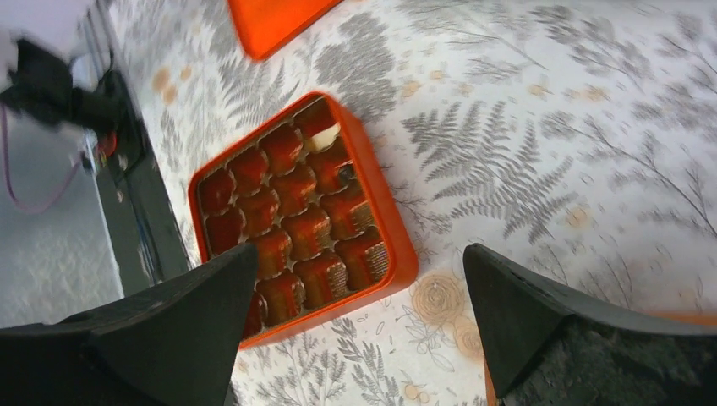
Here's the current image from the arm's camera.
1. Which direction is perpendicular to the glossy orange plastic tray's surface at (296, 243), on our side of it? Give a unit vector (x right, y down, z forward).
[-0.38, -0.22, -0.90]
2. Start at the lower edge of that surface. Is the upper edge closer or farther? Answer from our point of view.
Farther
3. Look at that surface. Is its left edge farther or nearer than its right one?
Farther
